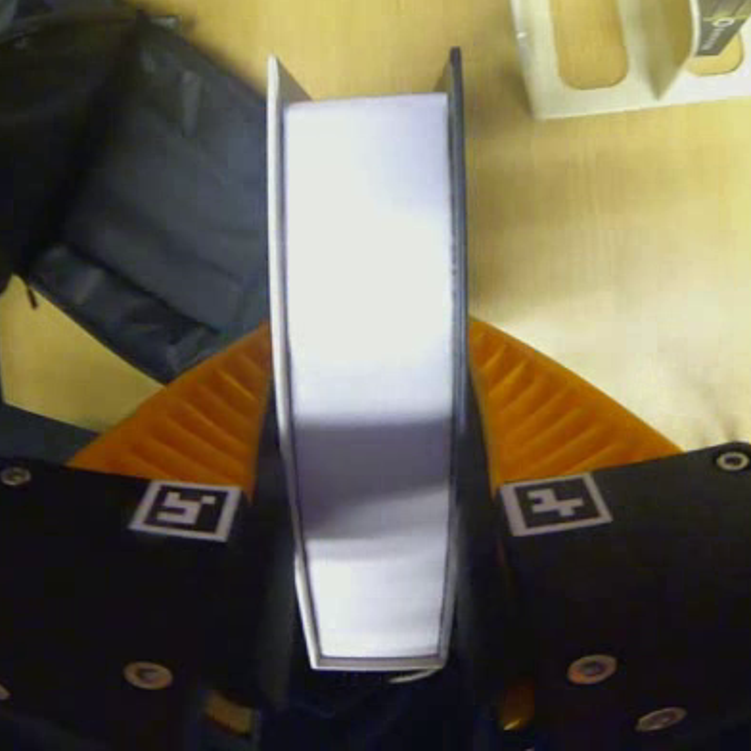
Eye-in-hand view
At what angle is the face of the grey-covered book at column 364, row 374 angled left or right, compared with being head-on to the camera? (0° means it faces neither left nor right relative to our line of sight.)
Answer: 5 degrees left
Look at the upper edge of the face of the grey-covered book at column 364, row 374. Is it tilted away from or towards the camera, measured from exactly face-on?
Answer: Towards the camera
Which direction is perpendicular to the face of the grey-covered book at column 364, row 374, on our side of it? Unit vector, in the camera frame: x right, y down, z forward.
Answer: [-0.07, 0.28, -0.96]
